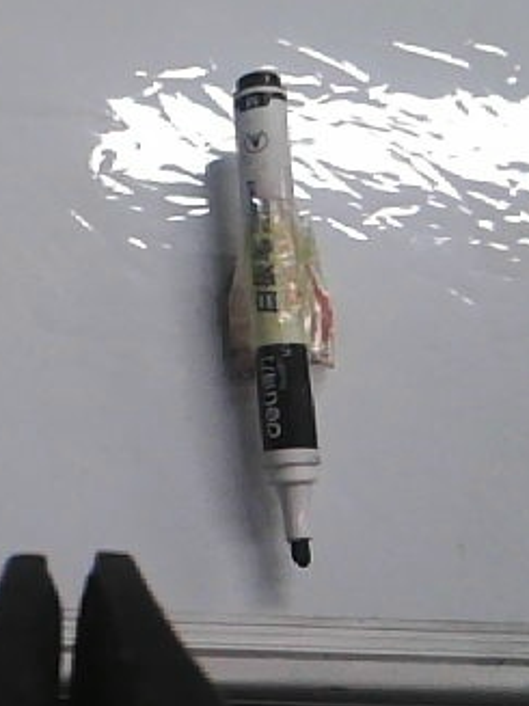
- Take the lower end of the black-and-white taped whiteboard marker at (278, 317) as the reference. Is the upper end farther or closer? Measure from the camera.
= farther
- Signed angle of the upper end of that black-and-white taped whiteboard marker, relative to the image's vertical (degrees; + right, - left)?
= -4
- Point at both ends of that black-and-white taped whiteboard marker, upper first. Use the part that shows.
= (260, 70) and (298, 564)
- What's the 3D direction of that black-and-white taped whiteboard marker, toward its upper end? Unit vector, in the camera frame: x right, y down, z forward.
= [-0.07, -0.98, 0.20]
